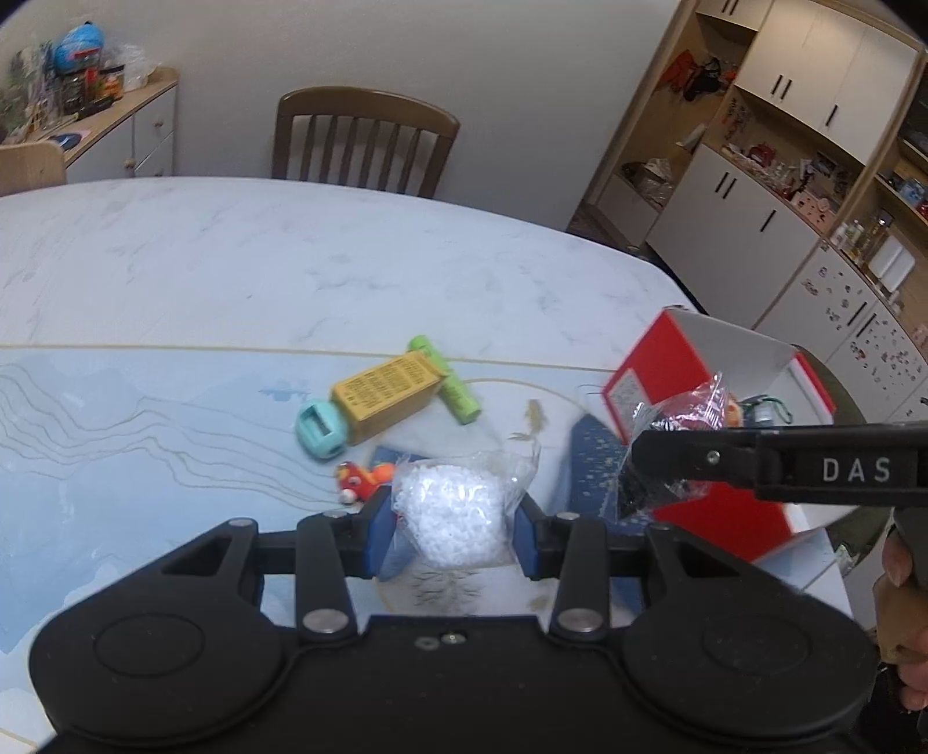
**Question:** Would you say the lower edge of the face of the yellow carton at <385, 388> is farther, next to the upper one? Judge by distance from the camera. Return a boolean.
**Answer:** false

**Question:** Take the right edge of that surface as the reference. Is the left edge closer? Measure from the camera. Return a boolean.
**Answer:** true

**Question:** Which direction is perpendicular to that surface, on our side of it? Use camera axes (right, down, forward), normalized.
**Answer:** x=0.33, y=-0.64, z=-0.70

